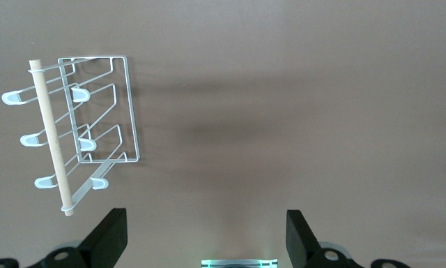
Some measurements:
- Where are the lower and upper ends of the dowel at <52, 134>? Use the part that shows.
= <68, 208> and <35, 59>
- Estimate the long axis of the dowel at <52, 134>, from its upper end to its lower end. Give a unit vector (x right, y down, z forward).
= [0.02, 0.93, 0.38]
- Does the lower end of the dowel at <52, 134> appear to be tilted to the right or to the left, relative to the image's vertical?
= right
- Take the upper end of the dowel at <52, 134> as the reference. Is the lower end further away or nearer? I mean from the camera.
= further away
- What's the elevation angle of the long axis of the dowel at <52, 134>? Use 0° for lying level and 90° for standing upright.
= 1°
